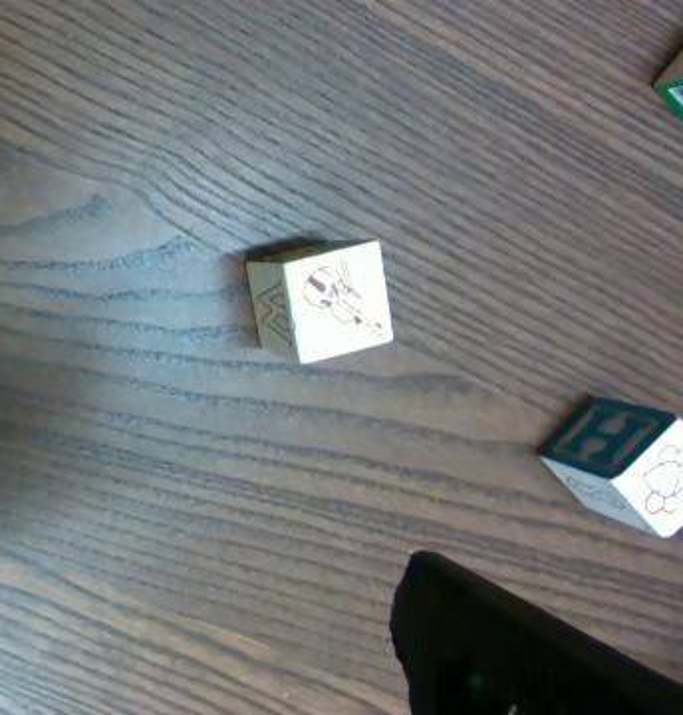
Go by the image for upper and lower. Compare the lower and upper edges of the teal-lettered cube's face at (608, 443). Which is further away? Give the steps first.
Normal (right, down, forward): x=-0.53, y=-0.68, z=-0.50
Result: the upper edge
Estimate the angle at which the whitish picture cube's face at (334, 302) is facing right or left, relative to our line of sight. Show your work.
Normal (right, down, forward): x=0.48, y=0.14, z=-0.87
Result: right by 28°
